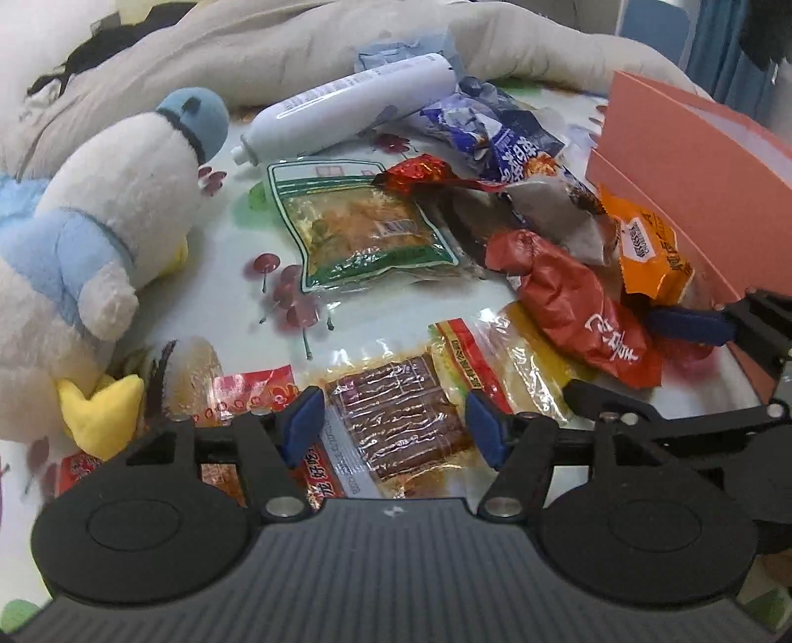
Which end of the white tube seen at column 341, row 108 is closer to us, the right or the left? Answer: The left end.
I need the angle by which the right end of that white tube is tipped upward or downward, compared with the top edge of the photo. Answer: 22 deg upward.
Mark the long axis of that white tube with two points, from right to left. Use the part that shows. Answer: column 453, row 71 and column 233, row 159
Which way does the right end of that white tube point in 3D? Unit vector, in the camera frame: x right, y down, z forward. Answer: [0.83, -0.52, 0.21]
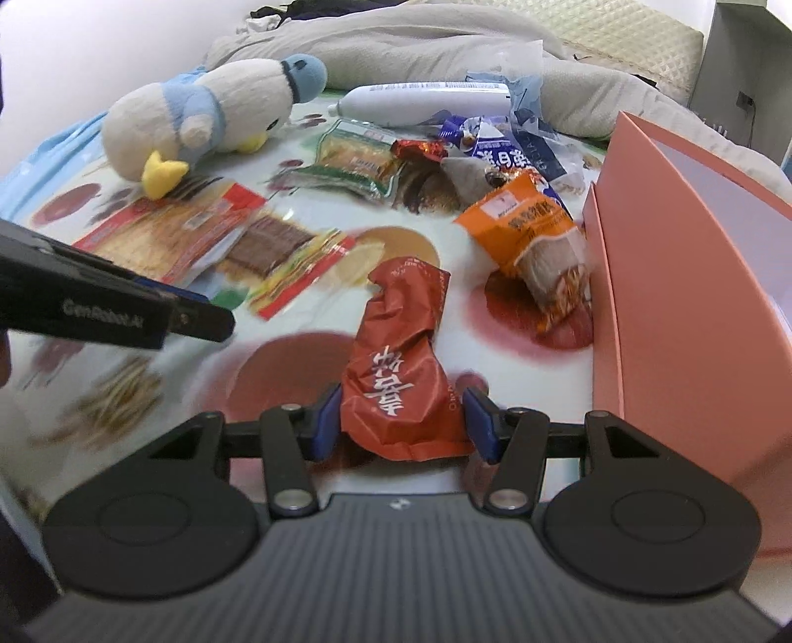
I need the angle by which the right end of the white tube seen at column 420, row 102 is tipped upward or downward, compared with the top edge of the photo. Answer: 4 deg upward.
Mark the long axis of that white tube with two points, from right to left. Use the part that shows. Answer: column 510, row 100 and column 330, row 113
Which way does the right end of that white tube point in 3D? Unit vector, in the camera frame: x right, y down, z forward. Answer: [0.99, -0.06, -0.09]
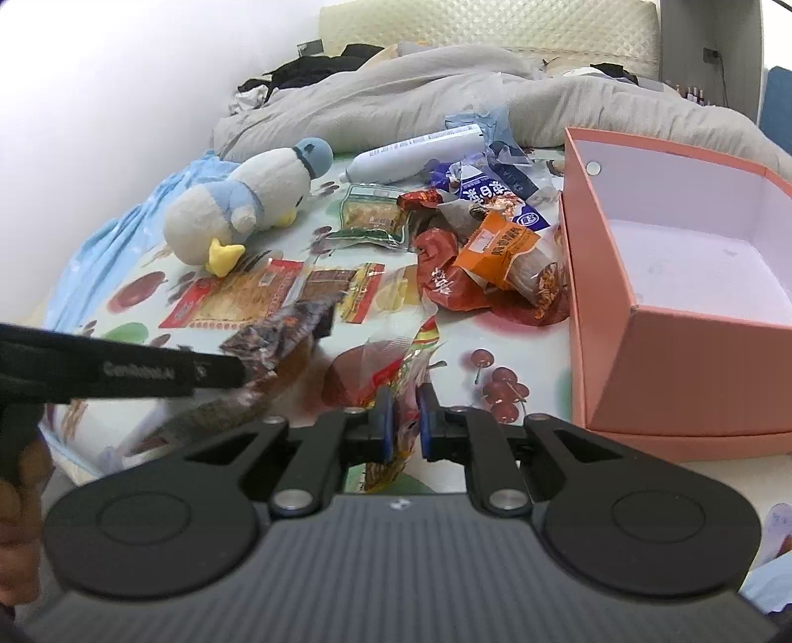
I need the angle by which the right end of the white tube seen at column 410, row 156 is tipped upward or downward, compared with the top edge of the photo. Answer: 17 deg upward.
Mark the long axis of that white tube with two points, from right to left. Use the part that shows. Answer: column 483, row 135 and column 339, row 180
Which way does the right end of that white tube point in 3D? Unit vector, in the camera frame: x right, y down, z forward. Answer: [0.95, -0.27, -0.18]
